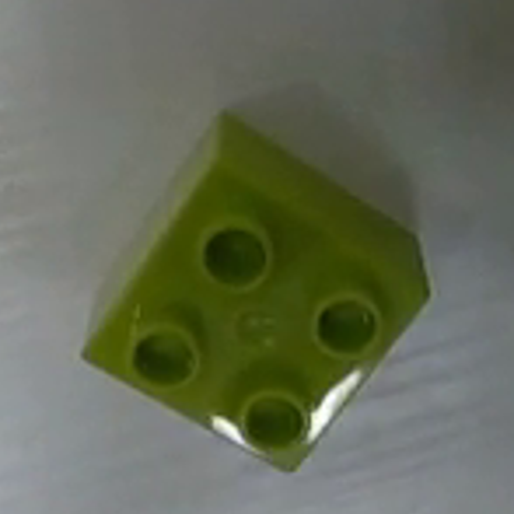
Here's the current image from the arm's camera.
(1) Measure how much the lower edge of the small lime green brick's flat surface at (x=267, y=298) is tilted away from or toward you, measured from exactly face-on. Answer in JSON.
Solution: {"direction": "away", "degrees": 22}
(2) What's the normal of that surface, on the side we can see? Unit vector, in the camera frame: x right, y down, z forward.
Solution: x=0.00, y=0.34, z=-0.94
